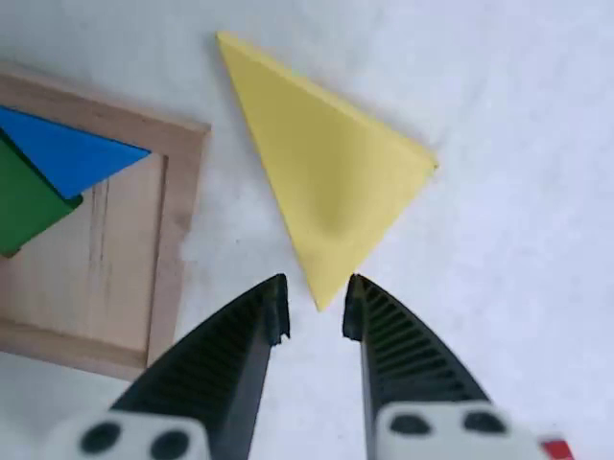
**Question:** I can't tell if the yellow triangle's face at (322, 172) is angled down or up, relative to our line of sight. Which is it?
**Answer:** Down.

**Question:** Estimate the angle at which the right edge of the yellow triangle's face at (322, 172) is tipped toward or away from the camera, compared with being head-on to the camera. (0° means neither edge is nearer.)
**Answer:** 6° toward the camera.

